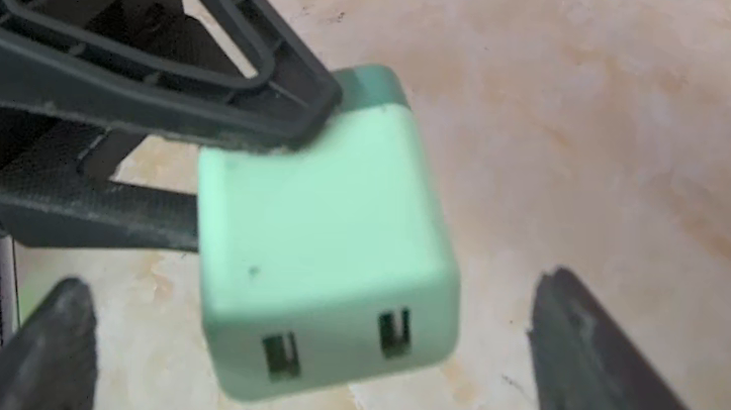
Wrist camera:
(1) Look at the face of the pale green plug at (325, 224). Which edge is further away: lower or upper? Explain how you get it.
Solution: Normal (right, down, forward): (-0.04, -0.56, -0.83)
Result: Upper.
